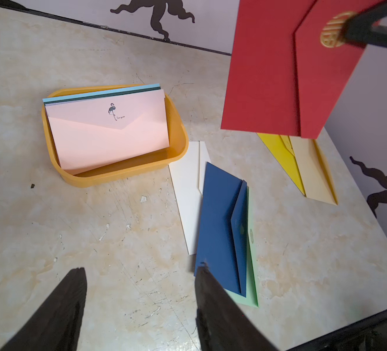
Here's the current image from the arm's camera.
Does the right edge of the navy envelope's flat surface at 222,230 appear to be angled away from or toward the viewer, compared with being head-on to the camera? away from the viewer
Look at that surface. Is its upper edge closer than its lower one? no
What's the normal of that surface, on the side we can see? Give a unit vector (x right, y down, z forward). x=0.54, y=-0.39, z=-0.75
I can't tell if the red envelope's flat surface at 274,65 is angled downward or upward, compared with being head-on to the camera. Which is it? downward
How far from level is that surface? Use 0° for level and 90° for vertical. 80°
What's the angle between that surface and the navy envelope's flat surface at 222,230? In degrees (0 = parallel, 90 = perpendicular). 82°
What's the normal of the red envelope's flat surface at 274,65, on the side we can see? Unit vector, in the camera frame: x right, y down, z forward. x=-0.23, y=0.67, z=-0.70
